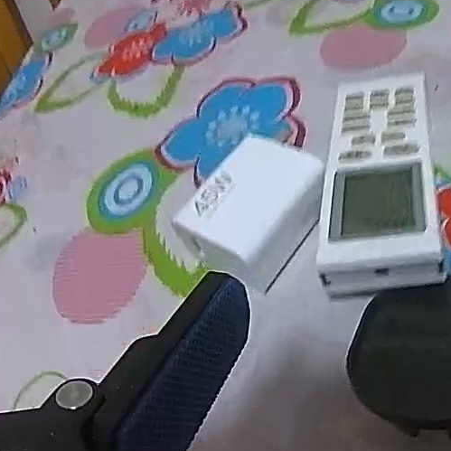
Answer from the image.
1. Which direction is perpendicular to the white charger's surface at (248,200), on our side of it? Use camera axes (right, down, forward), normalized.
x=-0.32, y=-0.60, z=-0.73
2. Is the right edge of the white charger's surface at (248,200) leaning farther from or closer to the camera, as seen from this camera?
closer
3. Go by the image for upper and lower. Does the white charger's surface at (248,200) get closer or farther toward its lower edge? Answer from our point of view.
closer
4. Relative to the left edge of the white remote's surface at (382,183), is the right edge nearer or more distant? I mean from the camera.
nearer
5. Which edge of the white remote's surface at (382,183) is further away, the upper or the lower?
upper
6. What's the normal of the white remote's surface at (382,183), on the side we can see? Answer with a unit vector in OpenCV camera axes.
x=-0.33, y=-0.69, z=-0.65
